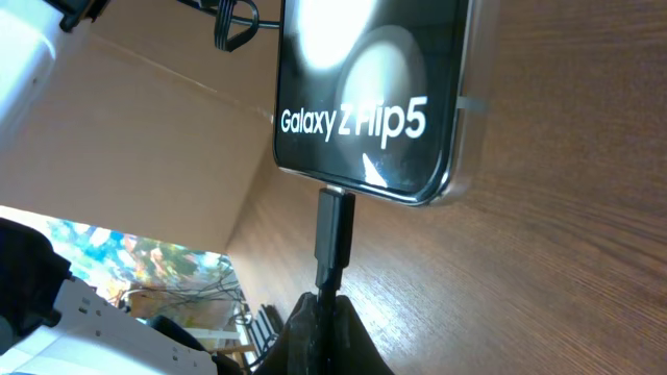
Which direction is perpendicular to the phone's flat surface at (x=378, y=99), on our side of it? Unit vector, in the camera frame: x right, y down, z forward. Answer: [-0.81, 0.01, -0.58]
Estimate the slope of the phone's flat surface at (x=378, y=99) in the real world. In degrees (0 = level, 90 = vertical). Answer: 17°
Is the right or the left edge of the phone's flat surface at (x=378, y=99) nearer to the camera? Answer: right
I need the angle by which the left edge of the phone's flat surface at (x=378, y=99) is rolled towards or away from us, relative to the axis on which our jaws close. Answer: away by 55°
